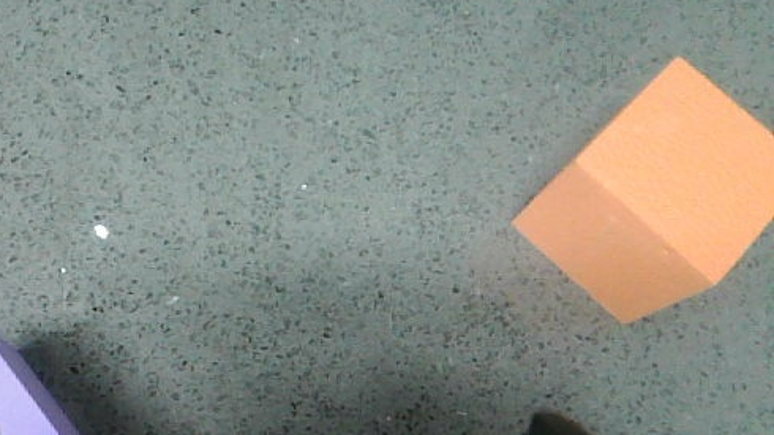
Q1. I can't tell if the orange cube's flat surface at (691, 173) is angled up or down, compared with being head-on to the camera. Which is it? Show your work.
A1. Normal (right, down, forward): (0.20, -0.34, -0.92)
Result: up

